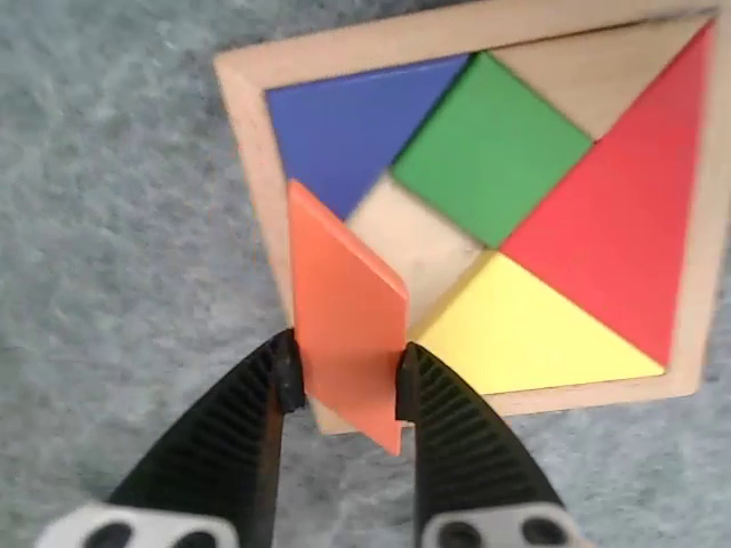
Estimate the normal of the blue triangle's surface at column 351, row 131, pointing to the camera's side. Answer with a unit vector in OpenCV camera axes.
x=-0.01, y=0.44, z=-0.90
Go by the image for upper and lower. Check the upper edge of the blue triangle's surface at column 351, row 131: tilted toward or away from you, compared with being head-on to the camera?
Toward
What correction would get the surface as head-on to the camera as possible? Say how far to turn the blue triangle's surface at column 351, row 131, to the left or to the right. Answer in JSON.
{"turn": "right", "degrees": 2}
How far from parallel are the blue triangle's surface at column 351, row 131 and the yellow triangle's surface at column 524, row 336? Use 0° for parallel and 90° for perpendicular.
0 degrees
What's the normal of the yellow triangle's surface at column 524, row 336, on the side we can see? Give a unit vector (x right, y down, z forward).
x=-0.01, y=0.45, z=-0.90
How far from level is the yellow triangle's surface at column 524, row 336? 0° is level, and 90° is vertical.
1 degree
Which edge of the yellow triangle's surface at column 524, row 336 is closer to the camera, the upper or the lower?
The upper edge
